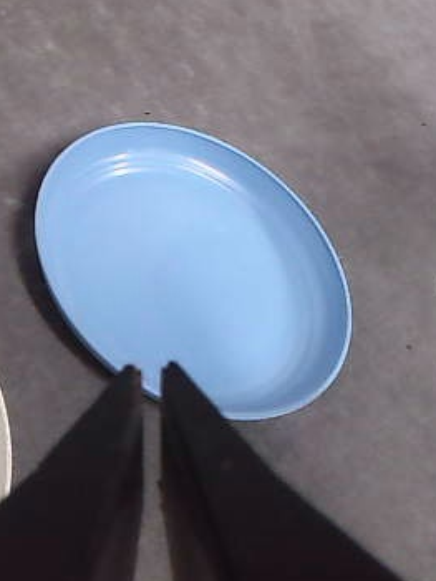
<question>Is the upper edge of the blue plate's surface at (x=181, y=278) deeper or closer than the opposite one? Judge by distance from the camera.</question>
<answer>deeper</answer>
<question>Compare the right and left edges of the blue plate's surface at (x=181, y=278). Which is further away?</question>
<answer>the right edge</answer>
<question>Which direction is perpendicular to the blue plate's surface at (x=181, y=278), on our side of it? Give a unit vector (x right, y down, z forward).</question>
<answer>(0.47, -0.50, -0.72)</answer>
